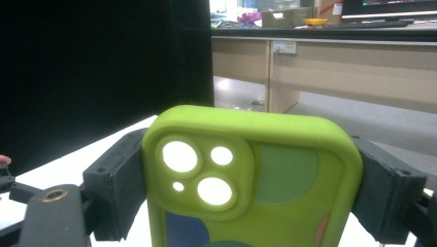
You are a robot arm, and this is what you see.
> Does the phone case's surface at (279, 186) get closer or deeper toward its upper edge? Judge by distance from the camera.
closer
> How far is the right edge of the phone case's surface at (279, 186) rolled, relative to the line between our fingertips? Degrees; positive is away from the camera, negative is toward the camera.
-7
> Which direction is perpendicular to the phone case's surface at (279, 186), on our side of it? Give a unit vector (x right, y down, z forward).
[-0.12, 0.29, -0.95]
